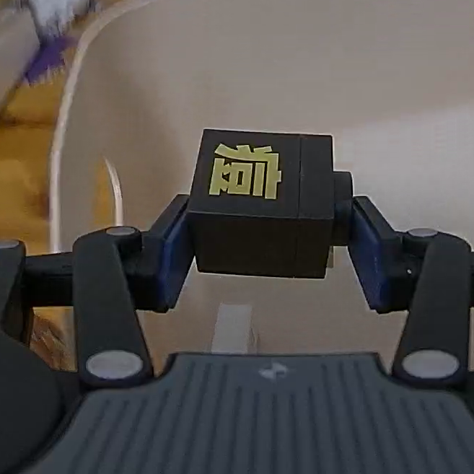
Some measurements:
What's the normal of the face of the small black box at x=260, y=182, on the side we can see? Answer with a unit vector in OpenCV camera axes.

[0.00, -0.59, -0.81]

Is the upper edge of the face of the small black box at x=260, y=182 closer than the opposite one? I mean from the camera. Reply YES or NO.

NO

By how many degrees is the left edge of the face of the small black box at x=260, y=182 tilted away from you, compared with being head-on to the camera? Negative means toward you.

-2

